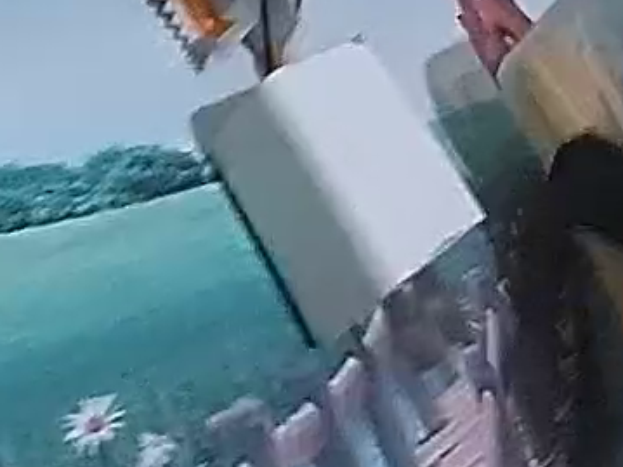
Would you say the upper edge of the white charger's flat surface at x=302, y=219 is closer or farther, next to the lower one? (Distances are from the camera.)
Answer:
Closer
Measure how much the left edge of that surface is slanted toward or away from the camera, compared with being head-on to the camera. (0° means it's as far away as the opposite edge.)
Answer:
Away by 34°
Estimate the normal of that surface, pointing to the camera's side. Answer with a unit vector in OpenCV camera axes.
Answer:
(-0.53, 0.25, -0.81)
